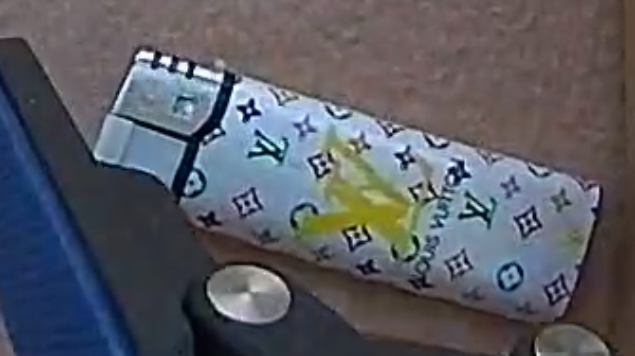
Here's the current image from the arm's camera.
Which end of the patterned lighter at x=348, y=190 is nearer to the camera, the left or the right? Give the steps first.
Ends: right x=583, y=268; left x=110, y=104
Axis, left to right (right, down, forward): x=0.93, y=0.35, z=0.14
Result: left
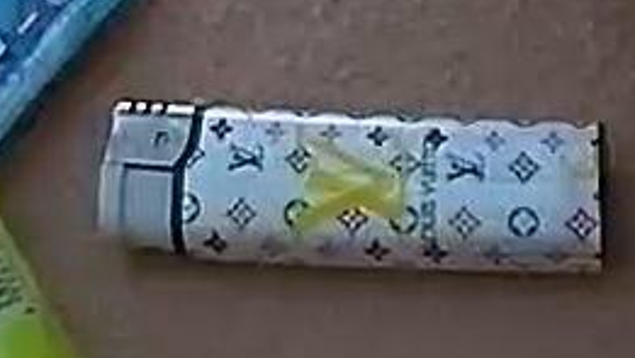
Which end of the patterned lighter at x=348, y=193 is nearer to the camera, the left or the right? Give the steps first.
Ends: right x=603, y=201; left x=98, y=176
Axis, left to right (right, down, forward): x=0.97, y=0.02, z=-0.23
Result: right
